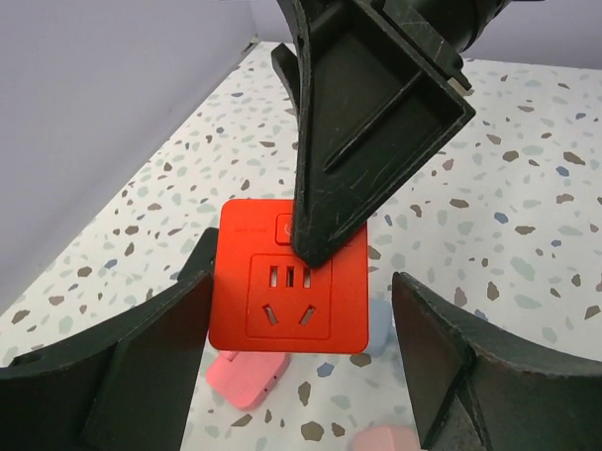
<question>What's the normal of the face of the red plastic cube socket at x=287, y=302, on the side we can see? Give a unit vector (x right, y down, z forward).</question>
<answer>[-0.11, -0.26, -0.96]</answer>
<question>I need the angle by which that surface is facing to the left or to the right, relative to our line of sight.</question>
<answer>8 degrees to the left</answer>
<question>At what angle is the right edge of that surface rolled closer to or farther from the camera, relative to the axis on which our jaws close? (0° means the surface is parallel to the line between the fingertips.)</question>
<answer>4 degrees closer to the camera</answer>
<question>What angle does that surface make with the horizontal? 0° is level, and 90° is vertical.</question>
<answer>23 degrees</answer>
